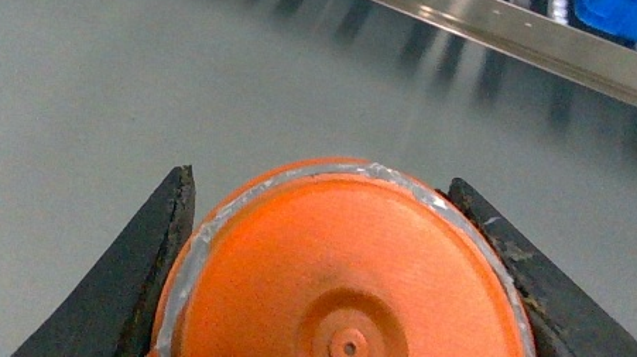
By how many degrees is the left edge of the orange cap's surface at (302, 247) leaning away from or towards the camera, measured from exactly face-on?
4° towards the camera
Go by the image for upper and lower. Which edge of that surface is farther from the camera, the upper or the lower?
the upper edge
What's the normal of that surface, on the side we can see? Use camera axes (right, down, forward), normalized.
x=0.09, y=-0.31, z=-0.95
